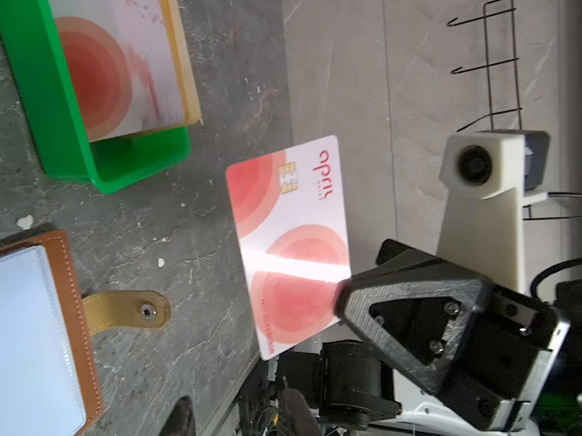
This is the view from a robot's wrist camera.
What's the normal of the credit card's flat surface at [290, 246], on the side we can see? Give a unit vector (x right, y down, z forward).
[0.51, 0.21, -0.83]

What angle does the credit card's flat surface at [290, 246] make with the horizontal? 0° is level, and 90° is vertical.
46 degrees

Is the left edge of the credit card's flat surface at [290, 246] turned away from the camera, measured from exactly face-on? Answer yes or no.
No

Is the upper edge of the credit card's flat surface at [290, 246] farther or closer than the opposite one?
Closer

